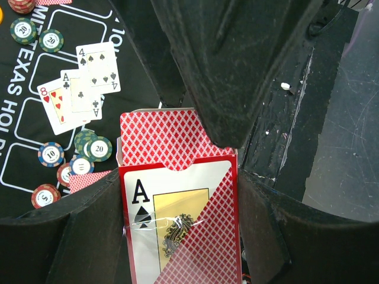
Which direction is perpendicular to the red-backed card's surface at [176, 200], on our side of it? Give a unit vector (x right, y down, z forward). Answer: (0.14, 0.00, -0.99)
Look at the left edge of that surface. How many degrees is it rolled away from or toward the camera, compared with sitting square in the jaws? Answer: Toward the camera by 7°.
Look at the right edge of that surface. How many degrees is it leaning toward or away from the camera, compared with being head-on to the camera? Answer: Away from the camera by 5°.
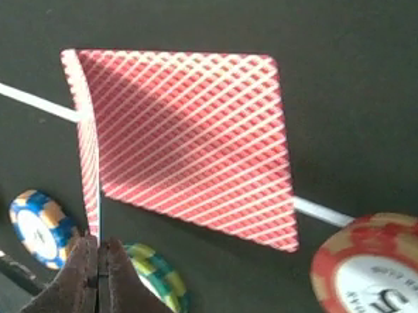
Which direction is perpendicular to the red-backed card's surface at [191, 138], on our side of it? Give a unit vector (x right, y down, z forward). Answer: (-0.58, 0.47, -0.66)
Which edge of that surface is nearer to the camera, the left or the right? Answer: The right edge.
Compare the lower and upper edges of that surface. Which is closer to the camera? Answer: The upper edge.
